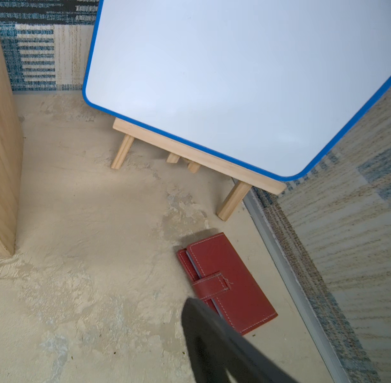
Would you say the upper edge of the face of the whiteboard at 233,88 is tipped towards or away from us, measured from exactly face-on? Towards
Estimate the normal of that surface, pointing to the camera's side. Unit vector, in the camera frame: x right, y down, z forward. (0.01, 0.51, -0.86)
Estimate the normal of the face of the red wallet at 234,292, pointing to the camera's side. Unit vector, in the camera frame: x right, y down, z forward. (0.47, -0.52, -0.71)
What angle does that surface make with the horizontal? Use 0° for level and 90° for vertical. 2 degrees
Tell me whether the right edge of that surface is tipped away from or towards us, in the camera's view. Away
